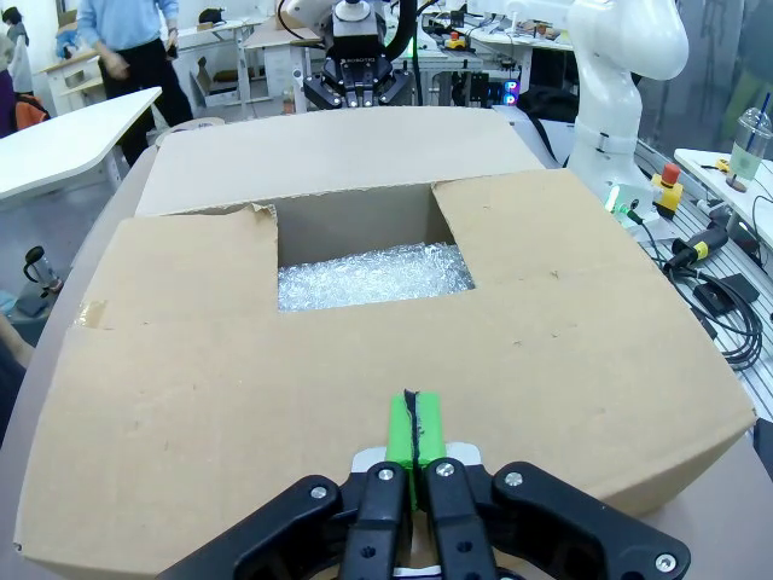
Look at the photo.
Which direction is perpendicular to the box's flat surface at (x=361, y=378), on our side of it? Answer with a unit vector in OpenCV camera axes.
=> (-0.01, -0.76, -0.65)
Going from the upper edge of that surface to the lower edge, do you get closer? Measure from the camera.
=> Yep.
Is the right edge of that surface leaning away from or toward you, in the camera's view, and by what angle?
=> 4 deg toward.
